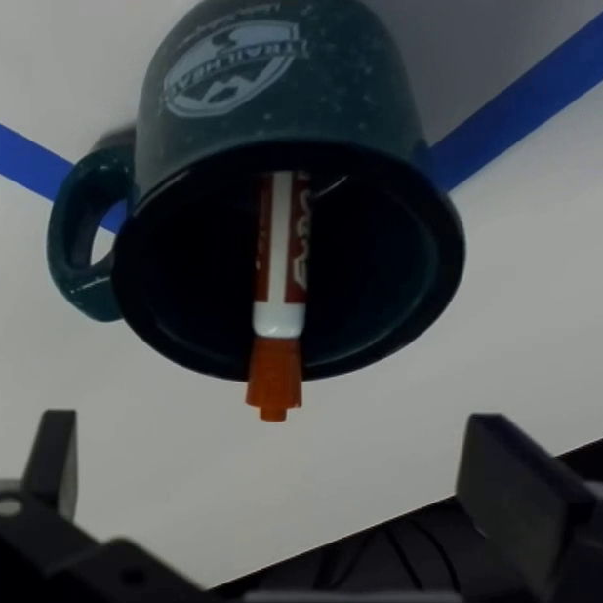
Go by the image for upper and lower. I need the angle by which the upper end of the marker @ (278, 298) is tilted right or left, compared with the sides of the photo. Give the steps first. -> Ends: upper (285, 172); lower (272, 421)
Result: 3 deg right
